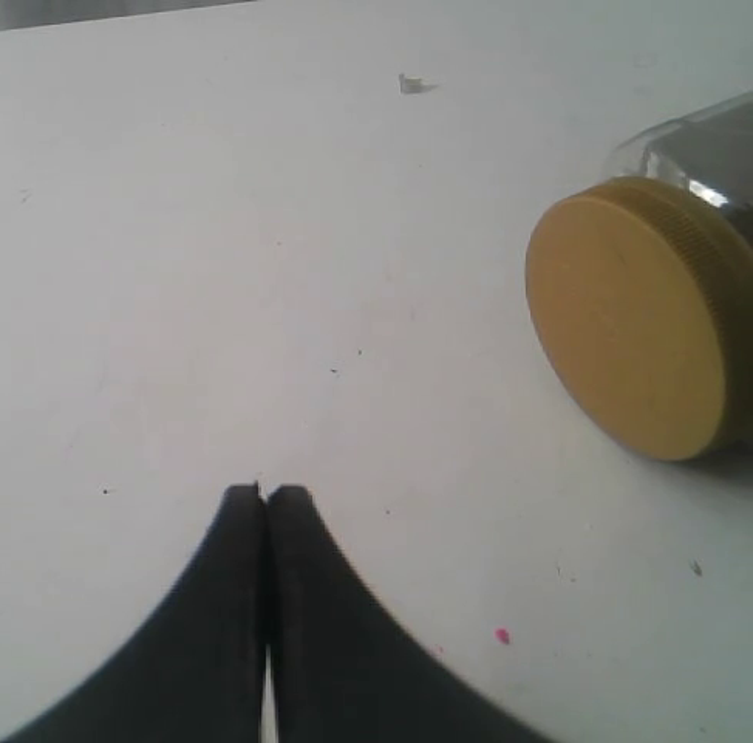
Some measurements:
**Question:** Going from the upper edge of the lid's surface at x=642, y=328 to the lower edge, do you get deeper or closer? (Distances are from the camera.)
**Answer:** Deeper.

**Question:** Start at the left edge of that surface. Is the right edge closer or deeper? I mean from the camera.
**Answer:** Closer.

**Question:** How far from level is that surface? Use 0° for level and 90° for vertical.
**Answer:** 87°.

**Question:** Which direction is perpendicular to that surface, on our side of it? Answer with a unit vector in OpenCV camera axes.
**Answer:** (-0.88, 0.32, -0.36)

